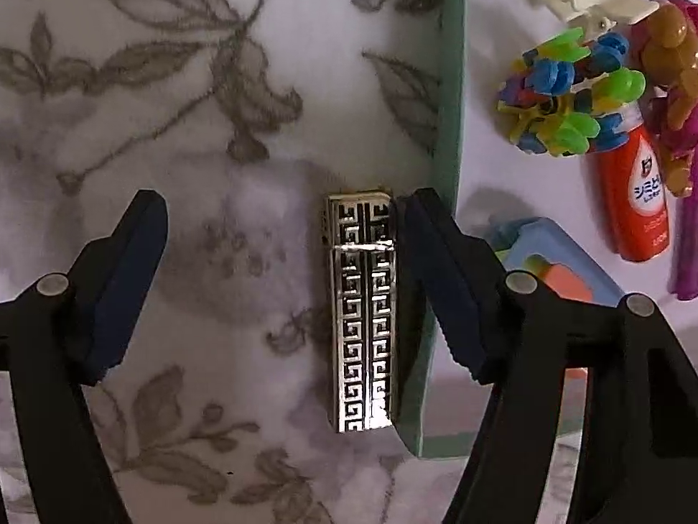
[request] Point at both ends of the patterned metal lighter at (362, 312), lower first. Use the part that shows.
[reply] (365, 430) and (355, 193)
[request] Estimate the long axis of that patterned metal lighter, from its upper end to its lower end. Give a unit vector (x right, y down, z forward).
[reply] x=0.06, y=0.98, z=0.20
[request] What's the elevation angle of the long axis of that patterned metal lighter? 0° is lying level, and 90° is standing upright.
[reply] 0 degrees
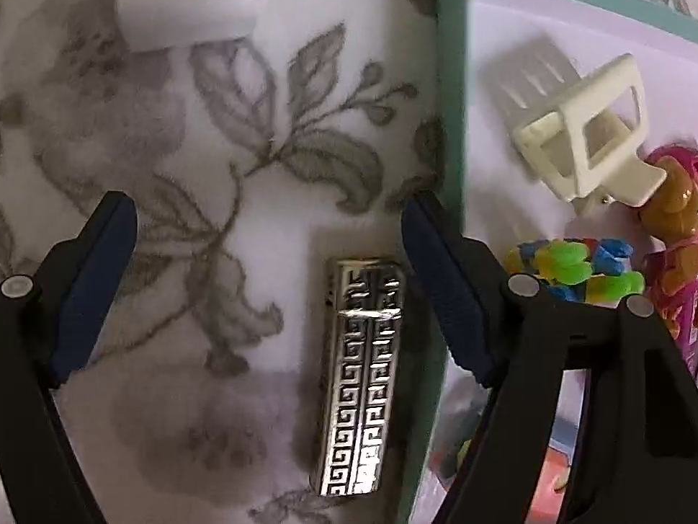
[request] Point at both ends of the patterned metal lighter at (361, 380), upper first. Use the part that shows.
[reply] (365, 258) and (350, 499)
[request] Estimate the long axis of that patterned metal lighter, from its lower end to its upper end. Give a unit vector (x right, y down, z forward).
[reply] x=0.00, y=-1.00, z=-0.09
